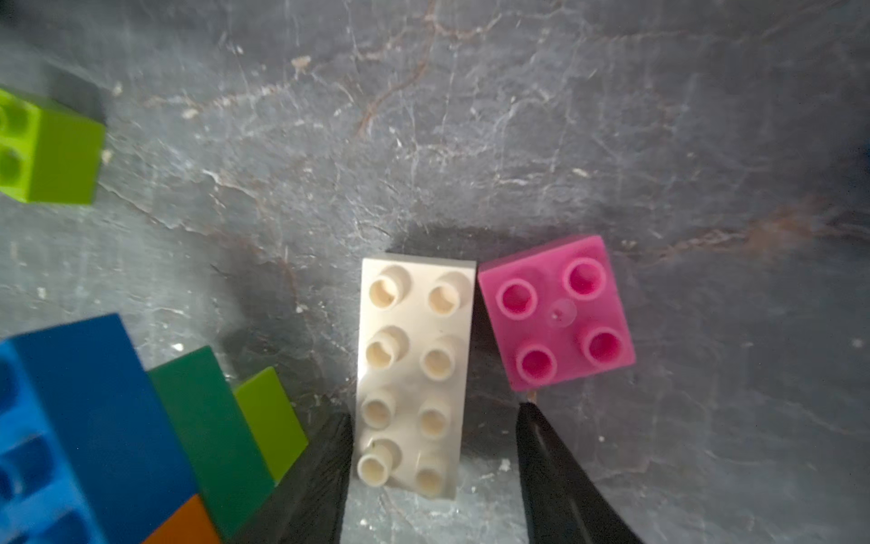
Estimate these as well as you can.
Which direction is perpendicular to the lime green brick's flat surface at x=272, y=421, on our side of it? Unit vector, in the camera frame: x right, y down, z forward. (0.86, -0.43, -0.26)
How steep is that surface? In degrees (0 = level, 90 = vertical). 85°
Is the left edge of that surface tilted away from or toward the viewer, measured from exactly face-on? toward
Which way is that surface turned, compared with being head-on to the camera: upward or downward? up
